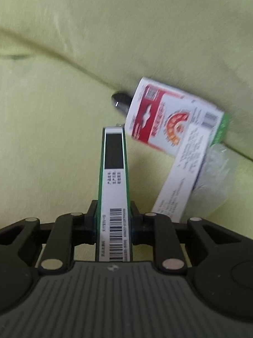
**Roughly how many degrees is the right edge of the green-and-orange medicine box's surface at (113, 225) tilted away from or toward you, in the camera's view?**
4 degrees toward me

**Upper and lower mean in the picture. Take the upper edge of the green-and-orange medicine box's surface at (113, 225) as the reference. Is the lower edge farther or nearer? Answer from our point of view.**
nearer

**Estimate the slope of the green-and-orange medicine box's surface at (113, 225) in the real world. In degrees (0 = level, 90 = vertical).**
19 degrees

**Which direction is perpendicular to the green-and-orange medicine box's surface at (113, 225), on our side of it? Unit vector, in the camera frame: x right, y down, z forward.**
[-0.01, -0.73, -0.68]

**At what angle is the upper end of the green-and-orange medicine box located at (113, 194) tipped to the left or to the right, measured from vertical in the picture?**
0 degrees

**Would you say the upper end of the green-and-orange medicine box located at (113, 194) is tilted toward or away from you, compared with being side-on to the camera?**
away from me

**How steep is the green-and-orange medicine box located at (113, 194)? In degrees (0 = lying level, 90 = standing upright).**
17 degrees

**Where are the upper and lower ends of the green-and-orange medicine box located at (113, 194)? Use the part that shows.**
(113, 126) and (113, 261)

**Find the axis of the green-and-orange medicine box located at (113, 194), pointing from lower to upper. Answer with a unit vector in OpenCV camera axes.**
[-0.04, -0.69, 0.72]

